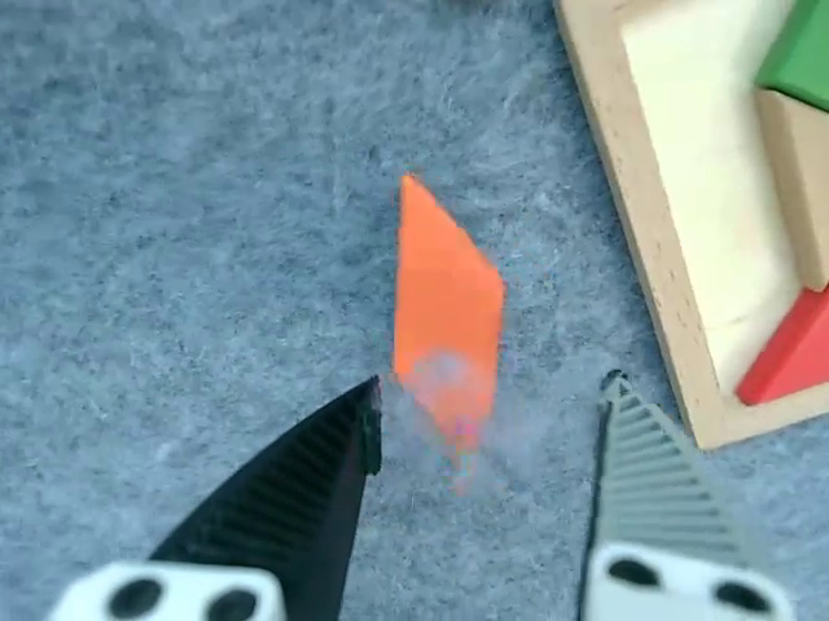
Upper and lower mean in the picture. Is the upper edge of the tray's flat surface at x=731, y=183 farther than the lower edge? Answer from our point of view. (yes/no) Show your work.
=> Normal (right, down, forward): (-0.03, 0.37, -0.93)
Result: no
